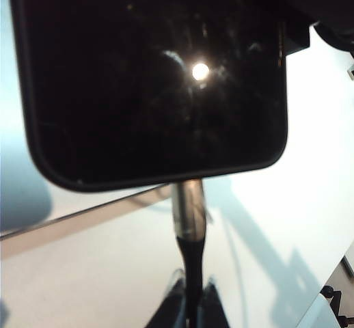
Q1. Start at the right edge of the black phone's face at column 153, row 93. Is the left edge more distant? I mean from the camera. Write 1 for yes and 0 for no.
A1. 0

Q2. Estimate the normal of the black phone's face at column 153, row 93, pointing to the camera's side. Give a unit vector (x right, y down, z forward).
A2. x=0.37, y=0.08, z=-0.92

